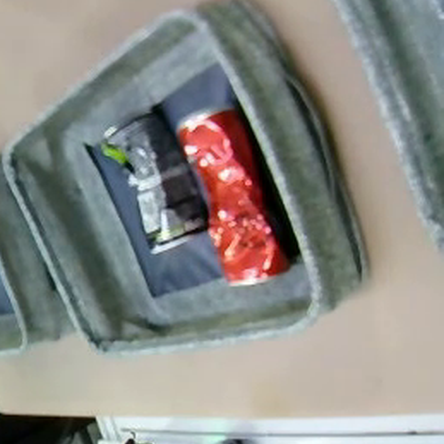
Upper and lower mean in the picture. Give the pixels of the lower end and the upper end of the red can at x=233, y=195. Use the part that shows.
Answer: x=253, y=282 and x=208, y=109
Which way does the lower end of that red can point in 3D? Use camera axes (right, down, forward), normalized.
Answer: (0.24, 0.96, 0.13)
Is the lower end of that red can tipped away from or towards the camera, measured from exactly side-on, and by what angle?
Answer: 6° away
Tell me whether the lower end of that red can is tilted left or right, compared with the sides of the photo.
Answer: Right
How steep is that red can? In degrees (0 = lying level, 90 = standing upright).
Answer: 3°
